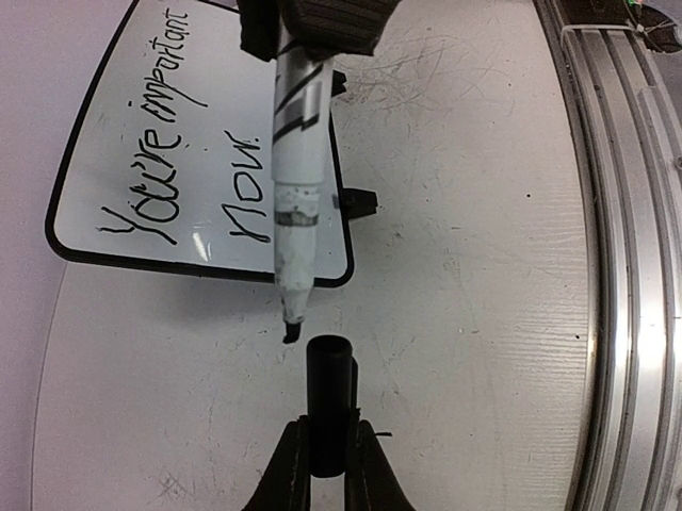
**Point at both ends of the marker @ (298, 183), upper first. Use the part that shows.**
(306, 24) and (295, 343)

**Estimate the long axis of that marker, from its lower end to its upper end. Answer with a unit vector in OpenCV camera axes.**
[0.07, -0.91, -0.41]

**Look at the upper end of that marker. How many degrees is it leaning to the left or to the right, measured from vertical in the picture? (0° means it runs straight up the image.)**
2 deg right

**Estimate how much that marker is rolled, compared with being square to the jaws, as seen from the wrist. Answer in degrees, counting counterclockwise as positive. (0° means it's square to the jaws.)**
-4

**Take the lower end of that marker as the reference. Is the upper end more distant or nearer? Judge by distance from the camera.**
Nearer

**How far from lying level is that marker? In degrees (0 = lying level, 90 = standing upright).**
38 deg

